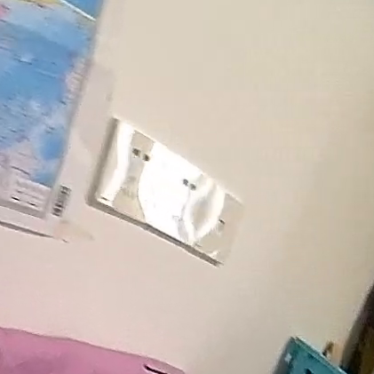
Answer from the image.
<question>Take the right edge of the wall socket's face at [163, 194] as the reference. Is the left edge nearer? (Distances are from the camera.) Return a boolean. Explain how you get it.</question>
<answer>Normal (right, down, forward): (0.76, 0.28, -0.58)
Result: true</answer>
